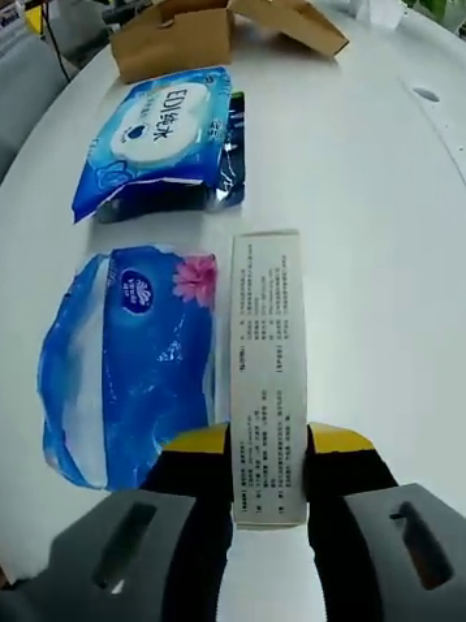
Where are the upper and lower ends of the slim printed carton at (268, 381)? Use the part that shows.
(265, 231) and (272, 529)
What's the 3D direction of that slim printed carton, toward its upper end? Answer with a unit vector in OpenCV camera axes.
x=0.01, y=-0.98, z=0.21
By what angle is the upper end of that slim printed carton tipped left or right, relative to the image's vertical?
1° left
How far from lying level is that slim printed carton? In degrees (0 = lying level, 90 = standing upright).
2°
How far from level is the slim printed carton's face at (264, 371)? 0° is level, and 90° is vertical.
2°
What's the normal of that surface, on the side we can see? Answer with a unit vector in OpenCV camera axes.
x=-0.14, y=-0.21, z=-0.97
